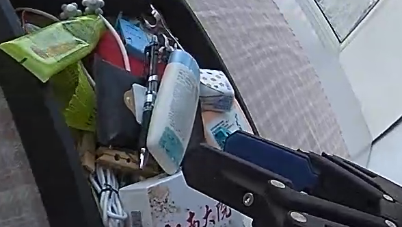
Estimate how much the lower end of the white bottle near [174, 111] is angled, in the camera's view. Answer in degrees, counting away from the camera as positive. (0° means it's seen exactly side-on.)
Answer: -50
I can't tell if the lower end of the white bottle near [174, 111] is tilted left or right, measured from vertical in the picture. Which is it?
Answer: left
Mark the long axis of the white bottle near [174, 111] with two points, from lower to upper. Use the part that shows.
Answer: [159, 171] and [186, 51]
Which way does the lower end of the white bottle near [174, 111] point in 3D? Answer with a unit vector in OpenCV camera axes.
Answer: (-0.11, 0.64, -0.76)
